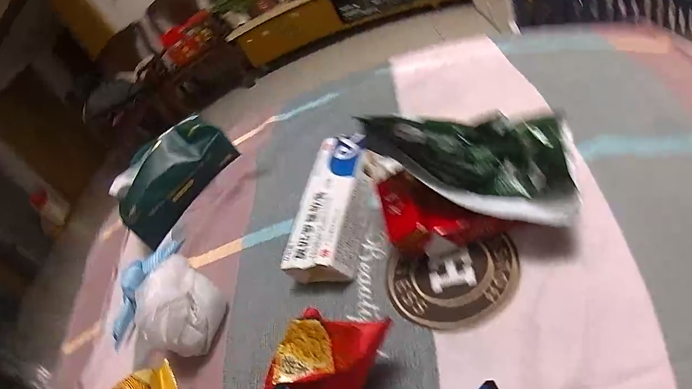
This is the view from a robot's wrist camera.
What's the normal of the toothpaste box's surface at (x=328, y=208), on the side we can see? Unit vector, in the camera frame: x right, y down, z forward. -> x=-0.41, y=-0.66, z=-0.63
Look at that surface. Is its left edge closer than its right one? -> nope
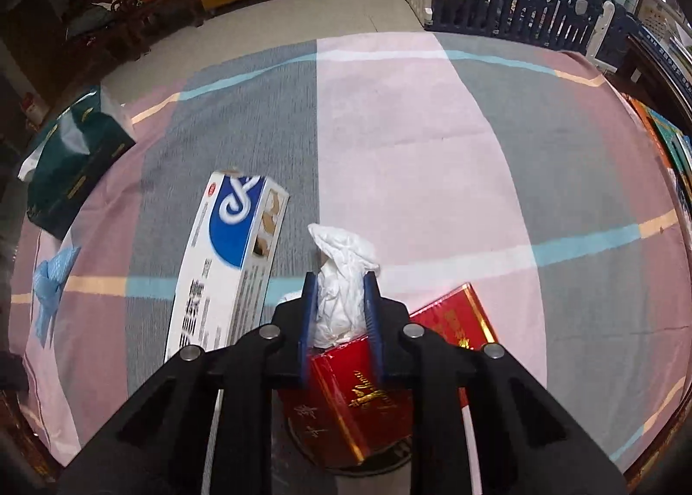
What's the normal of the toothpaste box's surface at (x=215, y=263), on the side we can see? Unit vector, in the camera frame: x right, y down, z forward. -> x=-0.05, y=-0.30, z=-0.95
